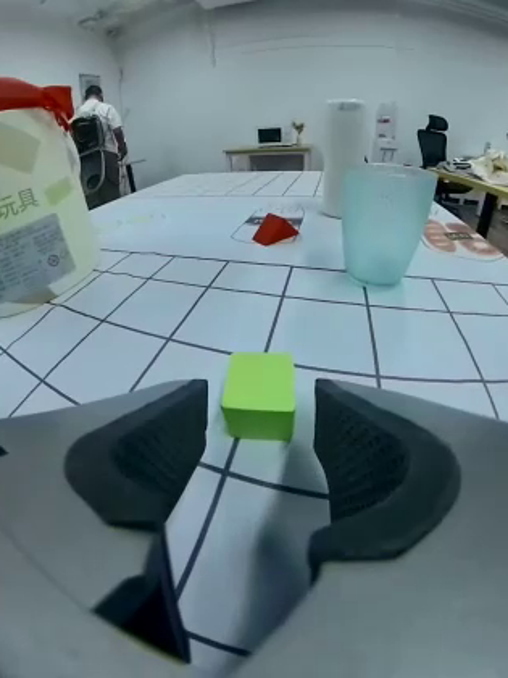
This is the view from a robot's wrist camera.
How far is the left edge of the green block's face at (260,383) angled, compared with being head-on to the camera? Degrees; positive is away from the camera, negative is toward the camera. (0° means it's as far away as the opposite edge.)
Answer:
2
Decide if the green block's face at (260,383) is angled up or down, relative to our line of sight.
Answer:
up
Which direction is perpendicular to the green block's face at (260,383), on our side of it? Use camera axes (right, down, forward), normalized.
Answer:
[-0.05, -0.72, -0.69]
